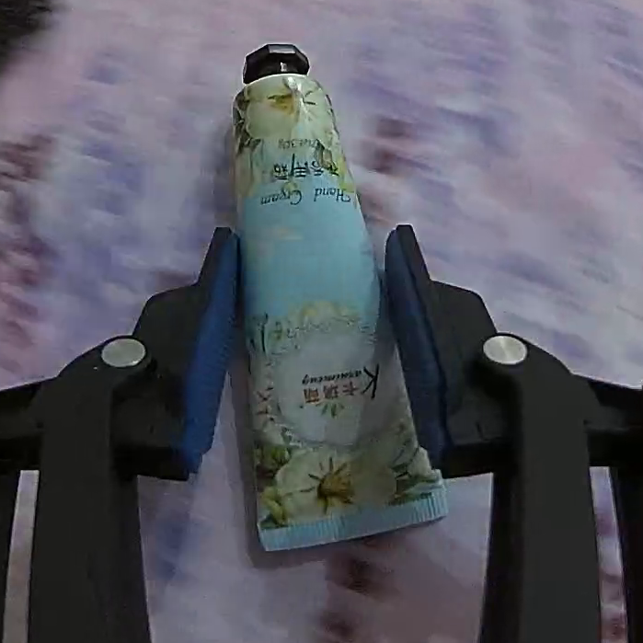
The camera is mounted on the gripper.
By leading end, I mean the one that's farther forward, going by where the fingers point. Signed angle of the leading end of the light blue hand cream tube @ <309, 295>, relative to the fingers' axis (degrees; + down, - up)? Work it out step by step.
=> Ends: upper <271, 45>; lower <353, 540>
Axis, lower to upper (right, down, forward): x=-0.16, y=-0.95, z=0.26
Fingers: x=-0.01, y=-0.60, z=0.80
Result: -38
